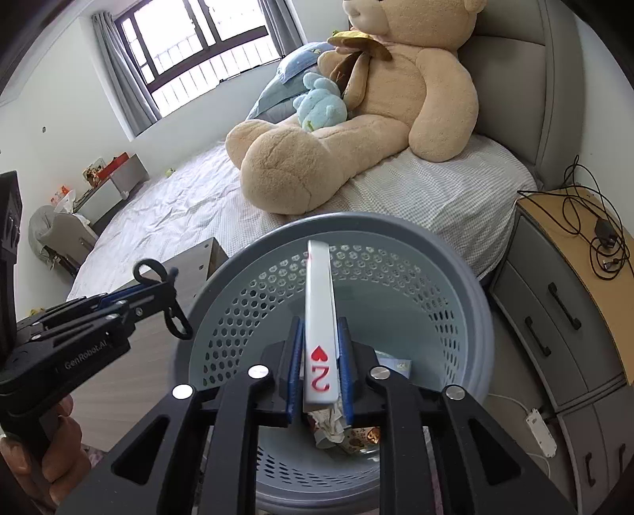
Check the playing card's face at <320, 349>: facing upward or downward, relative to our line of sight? up
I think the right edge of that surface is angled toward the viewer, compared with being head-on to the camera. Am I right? no
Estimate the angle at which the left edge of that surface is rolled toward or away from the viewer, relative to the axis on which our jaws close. 8° toward
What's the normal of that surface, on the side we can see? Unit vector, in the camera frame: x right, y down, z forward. x=0.14, y=-0.73, z=-0.66
